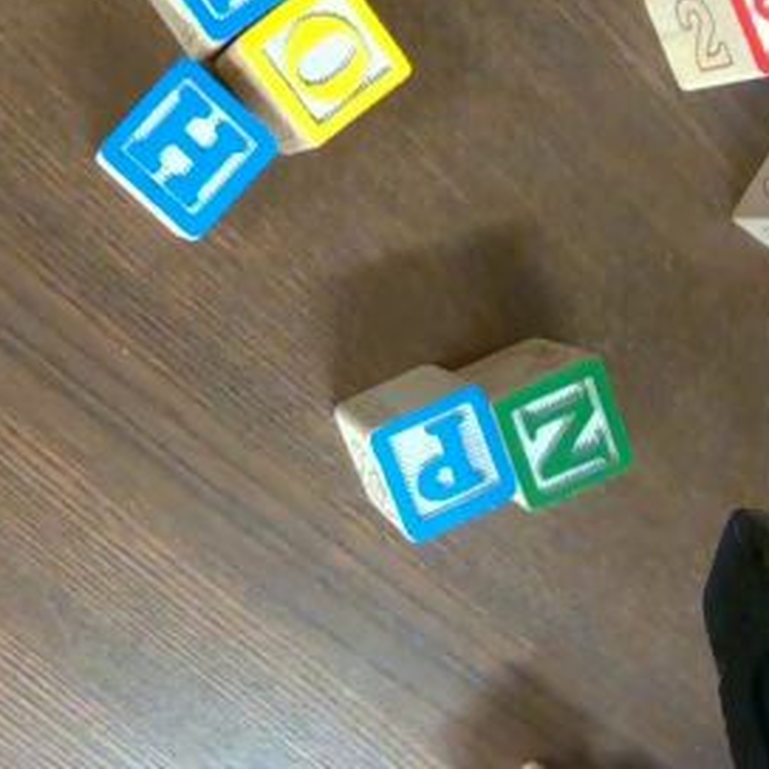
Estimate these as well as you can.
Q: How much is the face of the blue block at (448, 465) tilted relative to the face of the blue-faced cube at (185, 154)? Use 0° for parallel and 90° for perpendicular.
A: 1 degree
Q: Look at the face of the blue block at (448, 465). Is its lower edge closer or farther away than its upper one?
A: Farther away
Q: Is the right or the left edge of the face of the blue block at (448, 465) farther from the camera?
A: Right
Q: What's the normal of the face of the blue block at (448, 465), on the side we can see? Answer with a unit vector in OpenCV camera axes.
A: [0.31, 0.19, -0.93]
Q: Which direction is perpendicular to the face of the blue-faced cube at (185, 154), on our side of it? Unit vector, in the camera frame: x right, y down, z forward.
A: [0.33, 0.19, -0.92]
